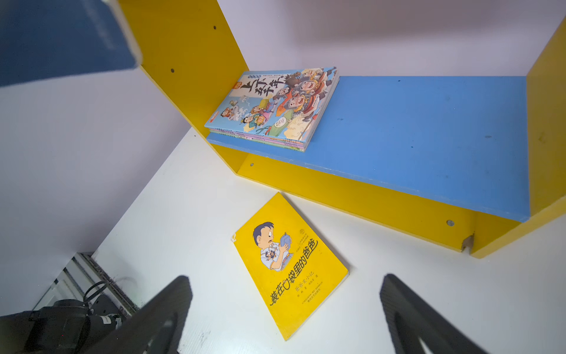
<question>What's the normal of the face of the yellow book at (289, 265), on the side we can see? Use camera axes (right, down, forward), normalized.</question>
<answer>(-0.33, -0.51, -0.79)</answer>
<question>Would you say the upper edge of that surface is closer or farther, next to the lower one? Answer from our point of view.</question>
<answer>farther</answer>
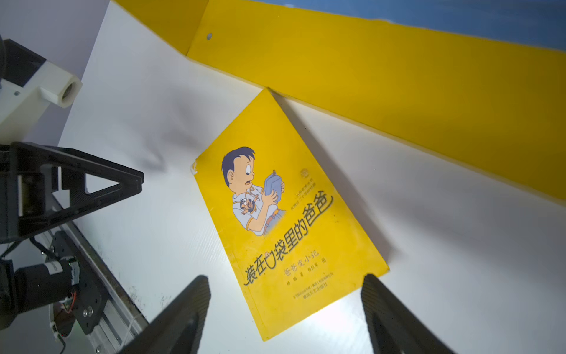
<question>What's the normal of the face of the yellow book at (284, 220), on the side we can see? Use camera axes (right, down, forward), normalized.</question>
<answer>(-0.41, -0.10, -0.91)</answer>
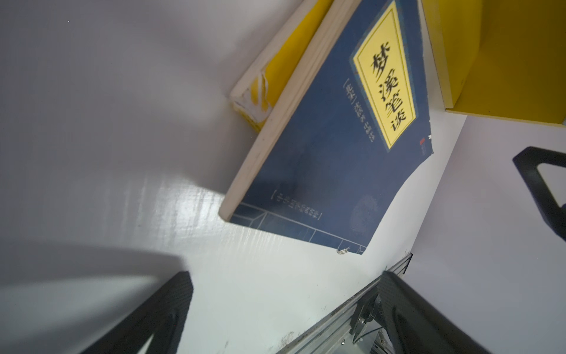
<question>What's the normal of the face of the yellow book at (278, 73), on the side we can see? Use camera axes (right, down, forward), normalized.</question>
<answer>(0.63, 0.38, -0.68)</answer>
